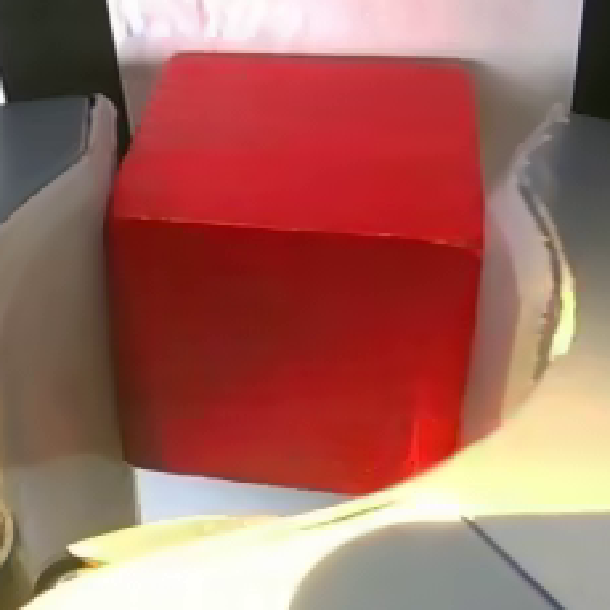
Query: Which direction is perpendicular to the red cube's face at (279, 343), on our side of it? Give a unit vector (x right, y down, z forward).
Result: x=-0.05, y=0.62, z=-0.79
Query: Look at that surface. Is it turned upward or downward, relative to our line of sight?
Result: down
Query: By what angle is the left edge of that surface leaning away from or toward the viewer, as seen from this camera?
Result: 5 degrees away
